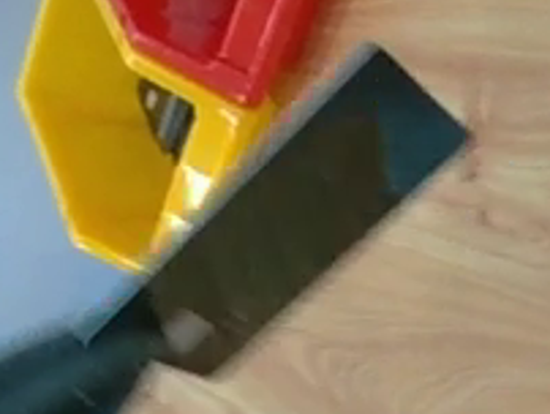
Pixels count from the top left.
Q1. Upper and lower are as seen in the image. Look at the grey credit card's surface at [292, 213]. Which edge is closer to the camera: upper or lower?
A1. upper

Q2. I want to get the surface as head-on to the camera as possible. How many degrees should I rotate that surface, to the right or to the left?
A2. turn it 19 degrees left

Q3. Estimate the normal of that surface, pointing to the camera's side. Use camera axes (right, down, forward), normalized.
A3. (0.29, 0.34, -0.89)

